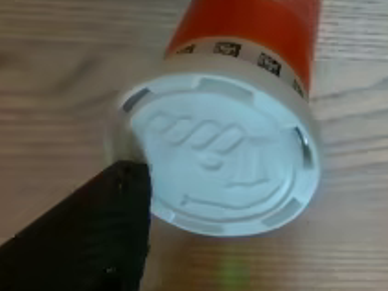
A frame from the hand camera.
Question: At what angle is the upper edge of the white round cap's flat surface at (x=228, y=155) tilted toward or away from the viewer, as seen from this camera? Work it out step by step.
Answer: Normal (right, down, forward): [-0.18, 0.68, -0.71]
Result: toward by 44 deg

